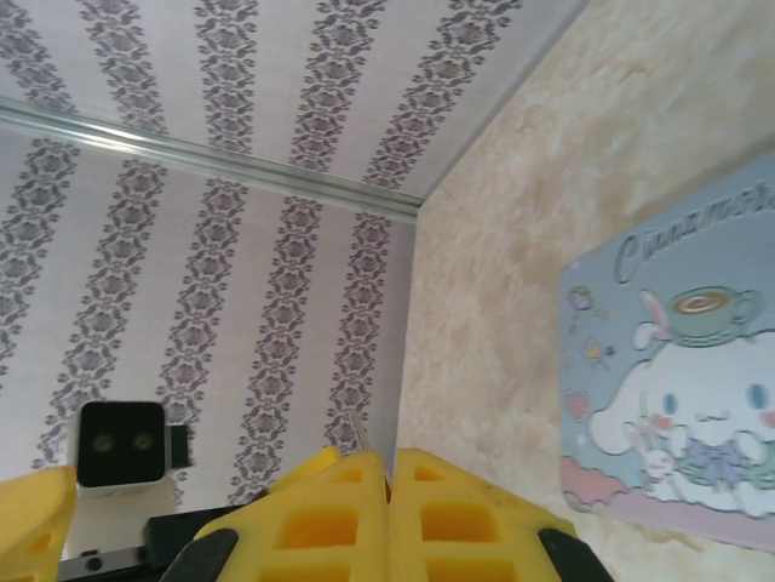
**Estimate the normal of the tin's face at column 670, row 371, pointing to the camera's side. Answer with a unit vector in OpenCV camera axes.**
[-0.95, -0.17, -0.24]

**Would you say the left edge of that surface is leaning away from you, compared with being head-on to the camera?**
Yes

